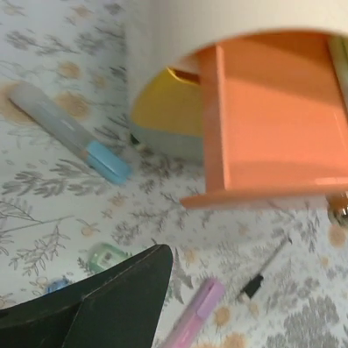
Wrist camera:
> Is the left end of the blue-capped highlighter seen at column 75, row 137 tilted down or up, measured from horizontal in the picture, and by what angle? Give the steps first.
Ends: left column 14, row 87; right column 126, row 178
Result: up by 39°
